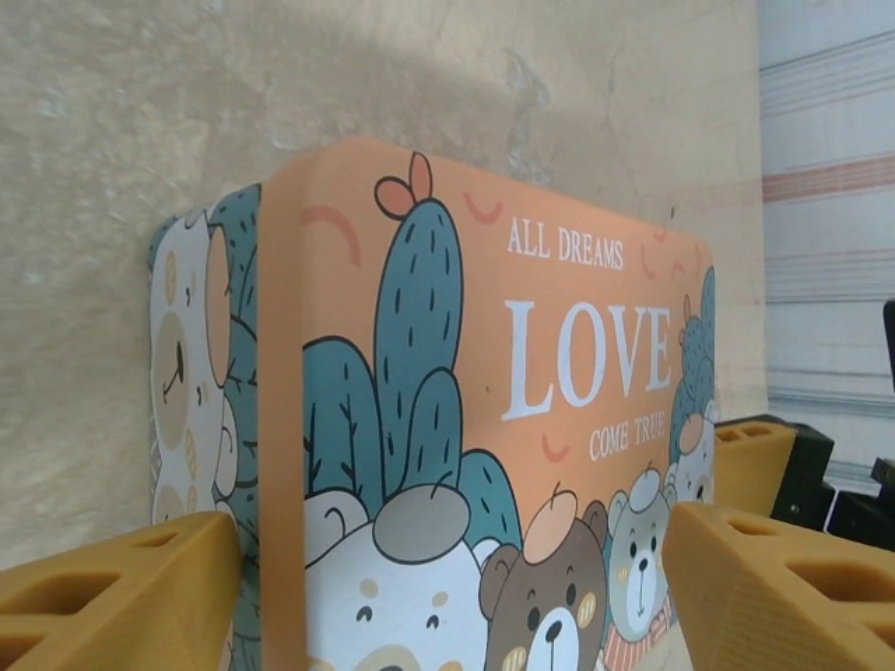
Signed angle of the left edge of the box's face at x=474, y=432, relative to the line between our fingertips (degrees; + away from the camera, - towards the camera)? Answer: -47
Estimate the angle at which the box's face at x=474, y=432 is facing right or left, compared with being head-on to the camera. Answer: Right by 50 degrees.
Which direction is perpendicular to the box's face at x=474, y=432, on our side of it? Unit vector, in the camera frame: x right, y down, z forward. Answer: [0.73, 0.02, -0.69]
